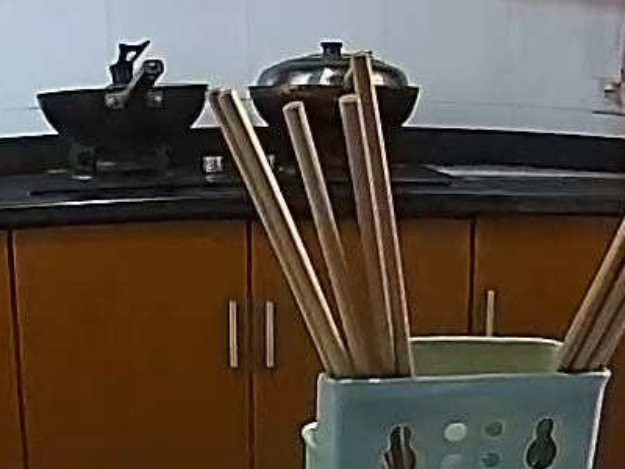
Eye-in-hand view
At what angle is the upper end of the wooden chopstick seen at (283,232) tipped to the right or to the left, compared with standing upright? To the left by 22°
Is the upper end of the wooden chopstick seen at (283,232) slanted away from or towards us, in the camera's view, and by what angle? Towards us by 13°
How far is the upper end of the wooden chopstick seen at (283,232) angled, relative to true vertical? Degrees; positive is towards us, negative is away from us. 7
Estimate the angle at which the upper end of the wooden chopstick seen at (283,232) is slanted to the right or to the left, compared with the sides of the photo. To the left by 23°
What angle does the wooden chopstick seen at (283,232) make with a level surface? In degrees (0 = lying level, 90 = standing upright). 67°
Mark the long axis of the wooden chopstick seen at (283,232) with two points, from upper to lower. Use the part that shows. (220,88) and (342,379)
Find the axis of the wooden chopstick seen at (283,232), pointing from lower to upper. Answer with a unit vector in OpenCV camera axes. (-0.36, -0.90, -0.23)
